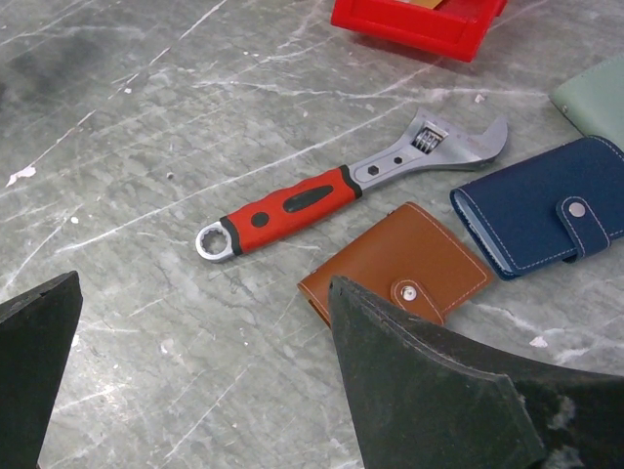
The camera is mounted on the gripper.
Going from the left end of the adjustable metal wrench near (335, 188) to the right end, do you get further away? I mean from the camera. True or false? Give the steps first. Ends: right (501, 110); left (198, 252)
Axis, left to right (right, down, forward): [0.89, -0.43, 0.18]
Result: true
